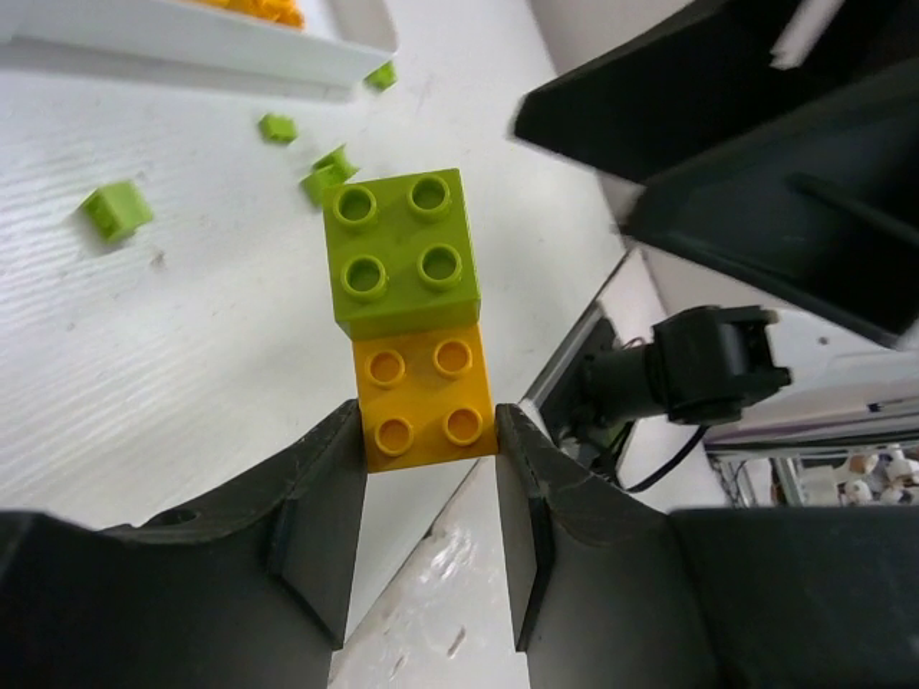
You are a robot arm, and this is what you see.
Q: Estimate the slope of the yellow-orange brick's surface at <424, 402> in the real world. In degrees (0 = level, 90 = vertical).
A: 53°
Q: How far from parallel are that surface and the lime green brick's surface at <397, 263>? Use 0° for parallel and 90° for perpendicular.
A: 2°
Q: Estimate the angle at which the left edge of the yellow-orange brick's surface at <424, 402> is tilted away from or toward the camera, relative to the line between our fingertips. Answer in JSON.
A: {"direction": "none", "degrees": 0}
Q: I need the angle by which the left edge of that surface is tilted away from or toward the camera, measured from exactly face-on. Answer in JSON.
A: {"direction": "away", "degrees": 4}
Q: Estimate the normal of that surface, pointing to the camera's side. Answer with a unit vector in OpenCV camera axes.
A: (-0.02, -0.18, -0.98)
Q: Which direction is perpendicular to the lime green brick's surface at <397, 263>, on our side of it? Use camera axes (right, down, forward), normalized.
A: (0.02, -0.15, -0.99)
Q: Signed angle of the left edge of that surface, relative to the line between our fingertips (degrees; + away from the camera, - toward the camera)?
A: -2
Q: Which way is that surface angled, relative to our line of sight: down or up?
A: Up
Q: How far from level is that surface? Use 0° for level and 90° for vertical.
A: 52°
